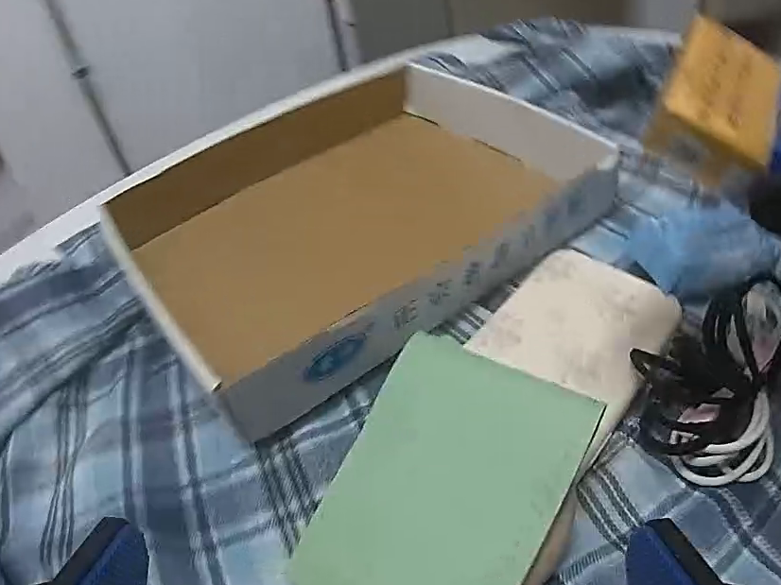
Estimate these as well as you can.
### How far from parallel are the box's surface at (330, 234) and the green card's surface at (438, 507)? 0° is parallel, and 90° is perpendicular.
20 degrees

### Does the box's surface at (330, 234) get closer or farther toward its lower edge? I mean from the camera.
Closer

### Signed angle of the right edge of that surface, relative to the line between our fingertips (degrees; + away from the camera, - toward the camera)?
-7

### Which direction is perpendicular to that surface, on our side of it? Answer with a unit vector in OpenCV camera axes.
[-0.10, -0.72, -0.68]

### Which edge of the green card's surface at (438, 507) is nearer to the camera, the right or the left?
Right

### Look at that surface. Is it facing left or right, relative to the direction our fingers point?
Left

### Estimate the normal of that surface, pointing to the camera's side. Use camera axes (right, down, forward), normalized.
[-0.32, -0.48, -0.82]

